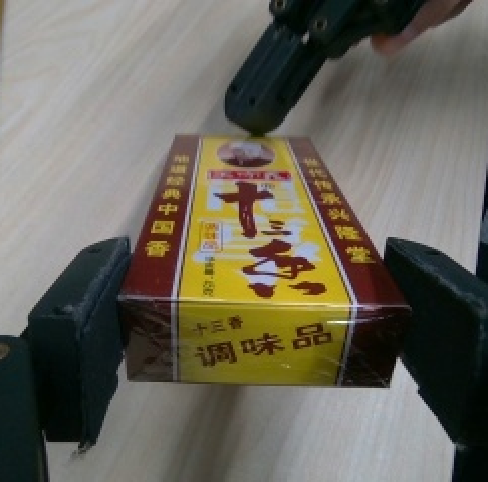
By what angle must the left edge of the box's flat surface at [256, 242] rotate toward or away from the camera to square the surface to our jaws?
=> Turn it away from the camera by 1°.
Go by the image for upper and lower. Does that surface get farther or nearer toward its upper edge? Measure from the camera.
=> Farther.
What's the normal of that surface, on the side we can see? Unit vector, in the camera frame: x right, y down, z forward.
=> (0.06, -0.87, -0.48)
